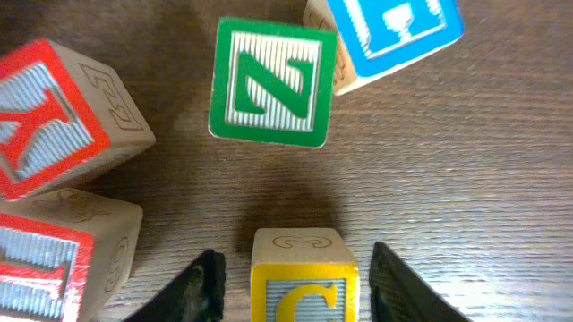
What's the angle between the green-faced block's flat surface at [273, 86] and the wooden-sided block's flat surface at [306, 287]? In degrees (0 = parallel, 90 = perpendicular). 1°.
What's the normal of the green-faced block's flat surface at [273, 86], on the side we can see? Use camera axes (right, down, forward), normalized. (0.04, 0.09, -1.00)
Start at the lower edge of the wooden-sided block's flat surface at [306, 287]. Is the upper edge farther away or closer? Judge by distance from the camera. Closer.
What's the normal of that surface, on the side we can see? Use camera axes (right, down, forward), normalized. (0.05, 0.10, -0.99)
